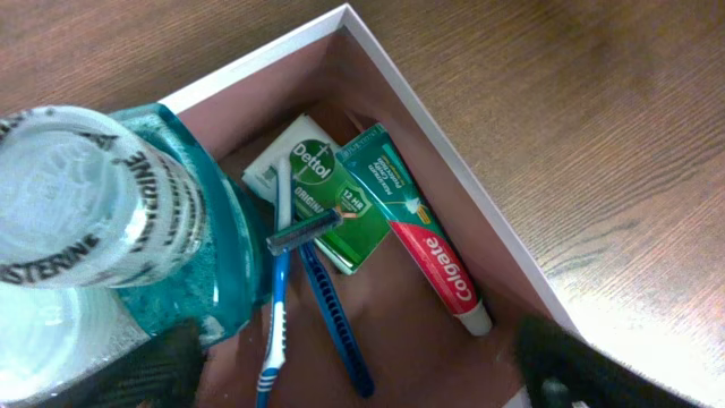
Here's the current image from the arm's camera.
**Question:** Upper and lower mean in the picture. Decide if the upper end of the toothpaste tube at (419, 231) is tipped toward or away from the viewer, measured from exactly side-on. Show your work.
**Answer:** Ends: upper (358, 136); lower (485, 333)
Axis, lower to upper (right, down, forward): x=-0.55, y=-0.83, z=-0.13
Result: toward

